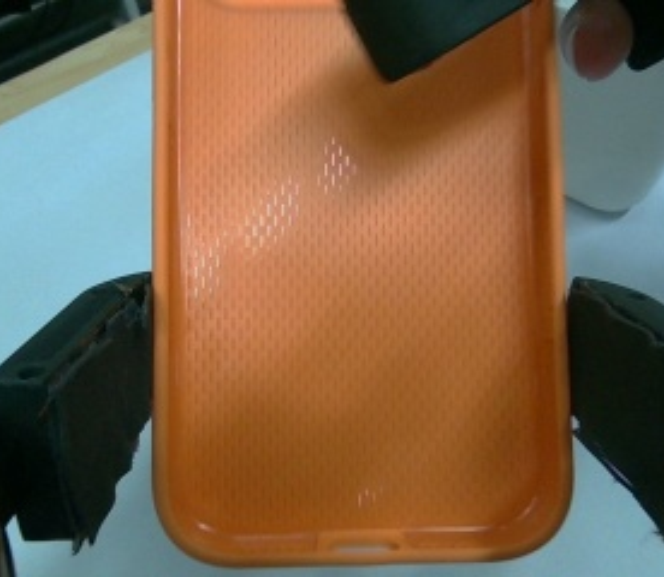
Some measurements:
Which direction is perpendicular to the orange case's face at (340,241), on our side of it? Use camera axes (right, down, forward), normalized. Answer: [0.07, -0.08, -0.99]
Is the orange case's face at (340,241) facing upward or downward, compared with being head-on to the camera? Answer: upward
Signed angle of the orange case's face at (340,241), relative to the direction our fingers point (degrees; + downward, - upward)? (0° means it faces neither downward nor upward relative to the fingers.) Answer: -22
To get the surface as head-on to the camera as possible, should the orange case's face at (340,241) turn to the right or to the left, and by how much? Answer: turn it 5 degrees to the left
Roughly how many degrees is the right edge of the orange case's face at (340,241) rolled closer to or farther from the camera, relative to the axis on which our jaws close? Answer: 2 degrees farther from the camera
